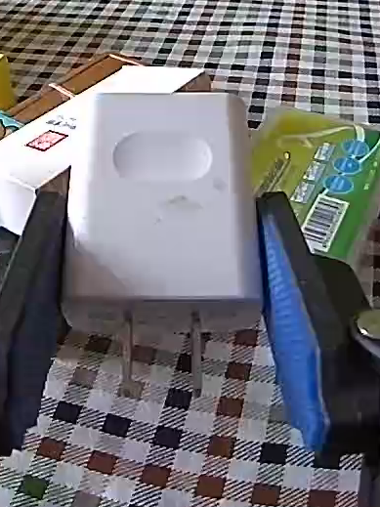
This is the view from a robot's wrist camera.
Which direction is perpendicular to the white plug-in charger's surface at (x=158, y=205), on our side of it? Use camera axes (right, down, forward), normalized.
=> [0.04, -0.40, -0.92]
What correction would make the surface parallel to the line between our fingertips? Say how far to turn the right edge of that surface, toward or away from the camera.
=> 0 degrees
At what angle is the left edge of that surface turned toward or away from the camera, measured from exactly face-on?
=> 0 degrees
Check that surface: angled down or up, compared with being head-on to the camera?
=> up
